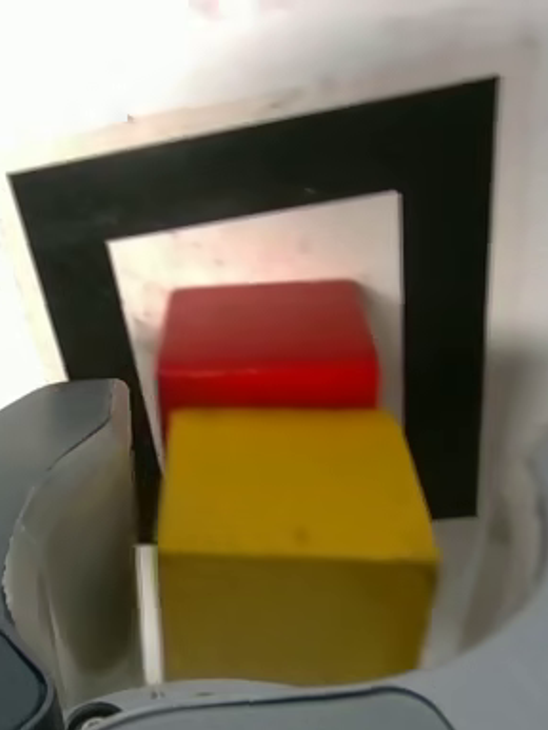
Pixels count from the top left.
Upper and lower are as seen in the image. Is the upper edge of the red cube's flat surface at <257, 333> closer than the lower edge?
No
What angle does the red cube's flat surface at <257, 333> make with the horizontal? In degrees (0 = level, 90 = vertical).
89°
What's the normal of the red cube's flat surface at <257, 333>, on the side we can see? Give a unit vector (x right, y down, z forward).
[-0.03, -0.88, -0.48]
